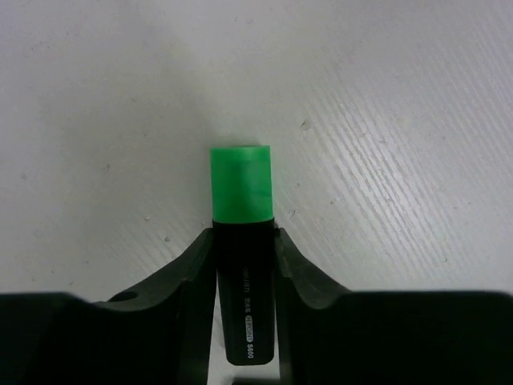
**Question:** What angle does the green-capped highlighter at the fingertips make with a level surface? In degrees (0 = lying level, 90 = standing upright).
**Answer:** 7°

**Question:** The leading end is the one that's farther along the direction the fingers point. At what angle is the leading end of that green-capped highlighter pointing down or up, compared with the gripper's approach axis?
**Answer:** up by 42°

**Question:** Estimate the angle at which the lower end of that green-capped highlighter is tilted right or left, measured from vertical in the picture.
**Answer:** right by 3°

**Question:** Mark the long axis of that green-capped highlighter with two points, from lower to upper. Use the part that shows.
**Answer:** 251,365 and 238,146

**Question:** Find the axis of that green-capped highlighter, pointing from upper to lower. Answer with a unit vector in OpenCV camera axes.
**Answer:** (0.05, 1.00, 0.03)

